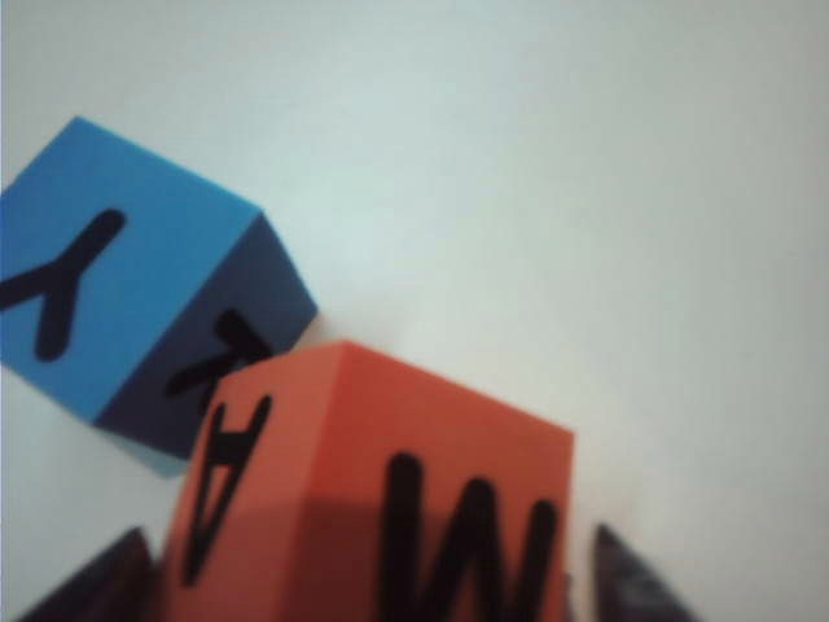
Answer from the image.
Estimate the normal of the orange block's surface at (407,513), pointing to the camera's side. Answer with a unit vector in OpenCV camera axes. (0.55, -0.30, -0.78)
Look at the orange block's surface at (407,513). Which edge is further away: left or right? The right edge
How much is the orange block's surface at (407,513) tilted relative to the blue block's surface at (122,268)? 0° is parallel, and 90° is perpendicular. 34 degrees
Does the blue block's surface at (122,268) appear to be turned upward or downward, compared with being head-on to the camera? Upward
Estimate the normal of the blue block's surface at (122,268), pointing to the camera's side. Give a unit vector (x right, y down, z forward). (-0.02, -0.39, -0.92)
